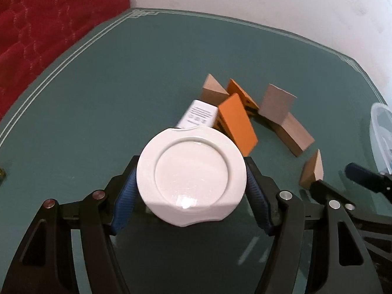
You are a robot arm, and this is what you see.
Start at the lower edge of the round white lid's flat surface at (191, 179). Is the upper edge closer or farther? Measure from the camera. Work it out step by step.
Normal (right, down, forward): [0.07, -0.48, -0.87]
Result: Farther
